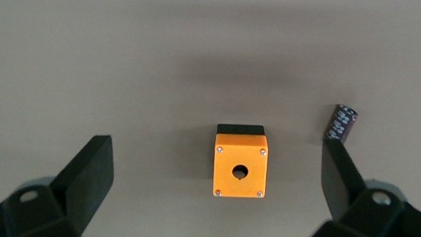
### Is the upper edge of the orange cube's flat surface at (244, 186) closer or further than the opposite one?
Closer

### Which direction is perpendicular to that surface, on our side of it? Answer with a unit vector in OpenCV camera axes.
x=-0.08, y=0.40, z=-0.91

